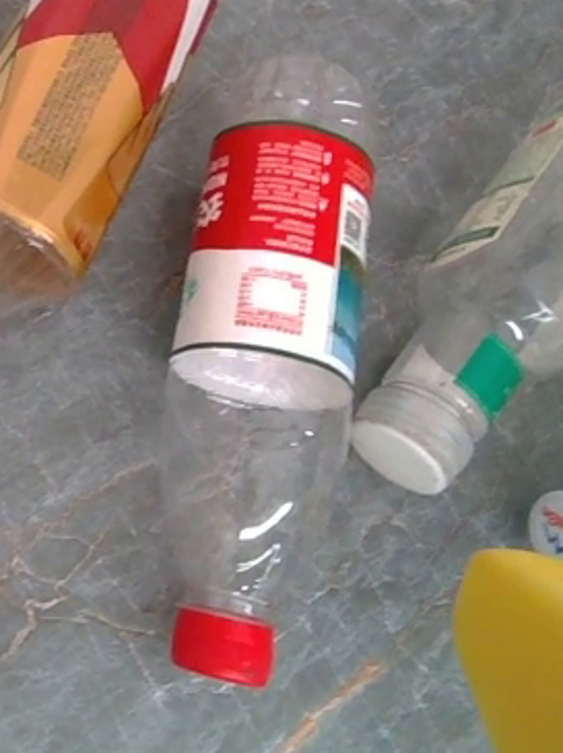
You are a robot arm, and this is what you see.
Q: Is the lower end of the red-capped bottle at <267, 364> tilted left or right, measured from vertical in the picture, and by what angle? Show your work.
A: Ends: lower <223, 680>; upper <307, 59>
Result: Left by 8 deg
